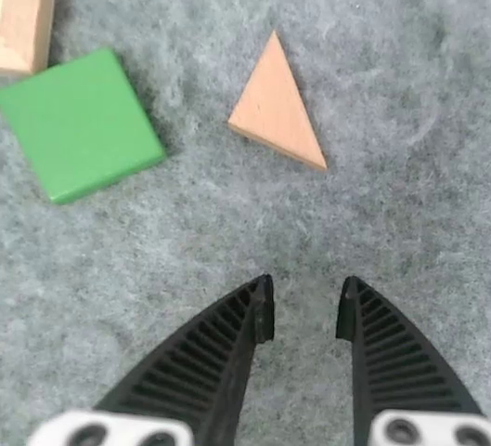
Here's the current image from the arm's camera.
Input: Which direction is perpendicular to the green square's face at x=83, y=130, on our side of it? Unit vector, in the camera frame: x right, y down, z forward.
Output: [0.12, 0.01, -0.99]
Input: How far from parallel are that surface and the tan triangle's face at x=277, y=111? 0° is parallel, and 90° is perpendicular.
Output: 6°
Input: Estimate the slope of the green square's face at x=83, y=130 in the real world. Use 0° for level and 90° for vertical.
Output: 4°
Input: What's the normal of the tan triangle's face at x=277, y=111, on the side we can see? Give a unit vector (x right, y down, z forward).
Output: [0.02, 0.02, -1.00]
